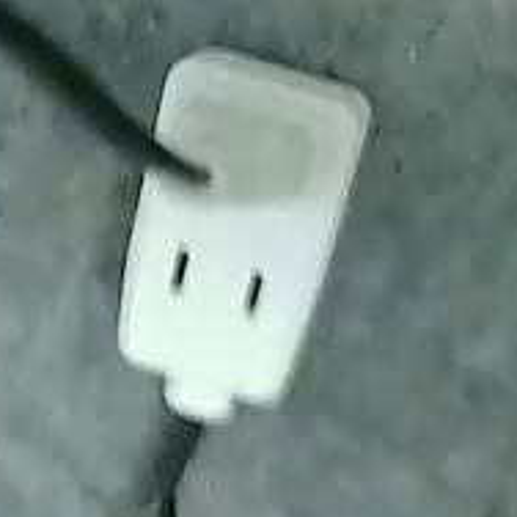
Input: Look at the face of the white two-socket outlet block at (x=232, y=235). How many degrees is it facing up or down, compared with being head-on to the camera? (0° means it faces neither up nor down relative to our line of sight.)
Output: 18° down
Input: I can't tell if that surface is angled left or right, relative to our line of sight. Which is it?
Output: left
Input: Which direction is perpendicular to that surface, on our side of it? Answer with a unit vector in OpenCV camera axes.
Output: [-0.15, 0.33, -0.93]
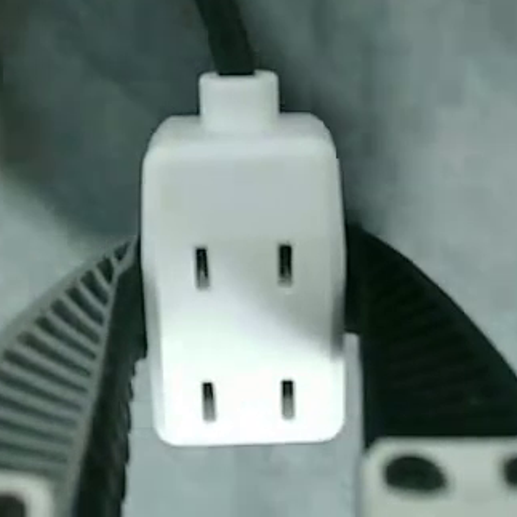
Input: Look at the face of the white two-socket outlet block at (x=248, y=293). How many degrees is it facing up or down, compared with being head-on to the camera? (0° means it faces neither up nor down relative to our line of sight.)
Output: 25° down
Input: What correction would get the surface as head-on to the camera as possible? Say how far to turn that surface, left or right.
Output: 0°
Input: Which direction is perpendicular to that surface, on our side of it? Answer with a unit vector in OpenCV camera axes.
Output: [0.02, 0.38, -0.93]
